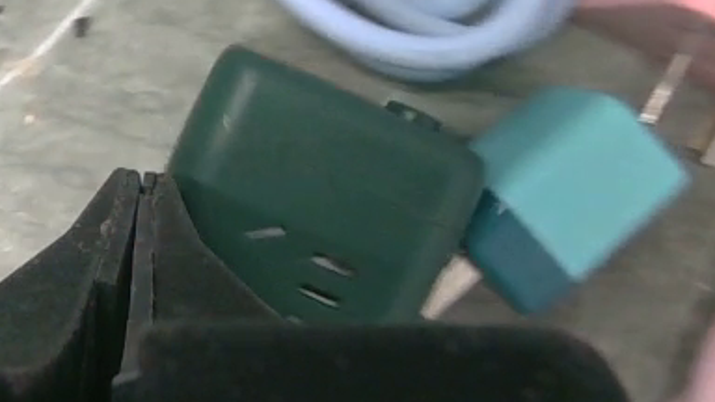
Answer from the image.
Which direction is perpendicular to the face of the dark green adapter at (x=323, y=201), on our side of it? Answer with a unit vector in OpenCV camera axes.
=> (0.19, 0.18, -0.97)
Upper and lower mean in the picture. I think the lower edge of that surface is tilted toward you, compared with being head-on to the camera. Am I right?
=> No
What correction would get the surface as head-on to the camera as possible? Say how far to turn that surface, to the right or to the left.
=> Turn it 9 degrees left
